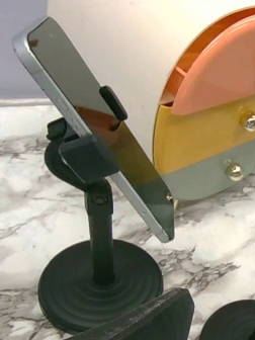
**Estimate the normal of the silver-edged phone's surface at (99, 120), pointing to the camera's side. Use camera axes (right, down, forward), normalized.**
(0.86, -0.42, -0.30)

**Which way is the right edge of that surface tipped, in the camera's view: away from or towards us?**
Away from us

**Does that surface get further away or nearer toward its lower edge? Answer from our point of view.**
Nearer

